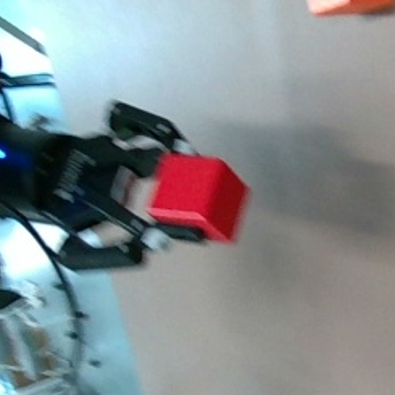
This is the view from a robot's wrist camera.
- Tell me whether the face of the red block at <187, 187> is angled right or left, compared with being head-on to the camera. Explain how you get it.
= Normal (right, down, forward): (-0.51, -0.48, -0.72)
Result: left
